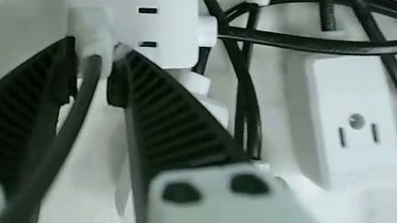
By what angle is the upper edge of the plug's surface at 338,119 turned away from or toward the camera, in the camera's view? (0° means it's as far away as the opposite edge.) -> 10° toward
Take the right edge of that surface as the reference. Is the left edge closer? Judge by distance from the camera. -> yes
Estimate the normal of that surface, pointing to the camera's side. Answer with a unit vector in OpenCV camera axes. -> [0.24, 0.16, -0.96]
